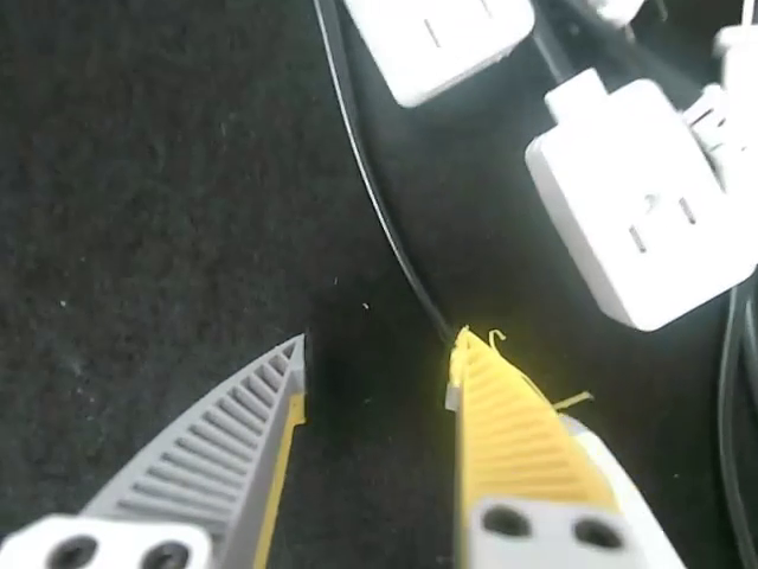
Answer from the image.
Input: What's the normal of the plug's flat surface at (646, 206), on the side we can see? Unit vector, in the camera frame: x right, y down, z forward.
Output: x=0.03, y=0.13, z=-0.99
